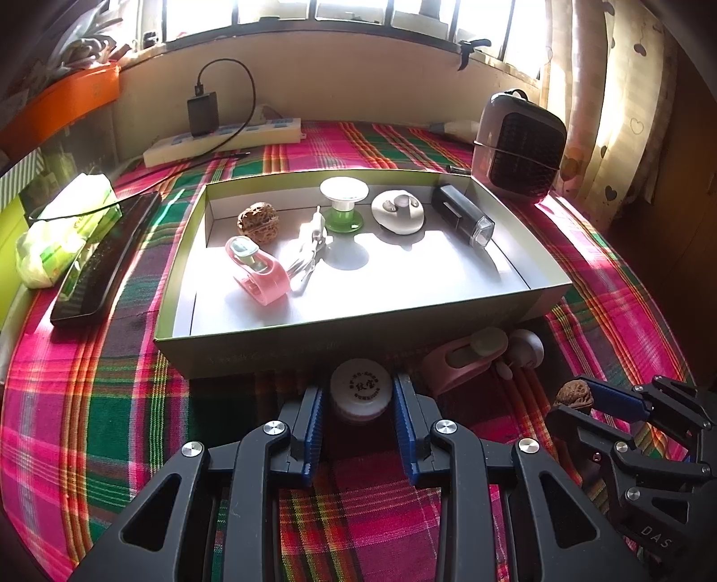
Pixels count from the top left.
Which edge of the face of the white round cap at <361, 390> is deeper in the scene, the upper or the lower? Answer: Upper.
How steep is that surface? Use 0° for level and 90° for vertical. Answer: 6°.
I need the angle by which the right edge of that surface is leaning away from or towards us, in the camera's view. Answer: Away by 6°.
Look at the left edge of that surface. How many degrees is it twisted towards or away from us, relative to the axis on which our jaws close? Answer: Towards by 4°.
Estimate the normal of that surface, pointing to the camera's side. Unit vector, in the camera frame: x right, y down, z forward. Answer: [0.09, -0.58, -0.81]
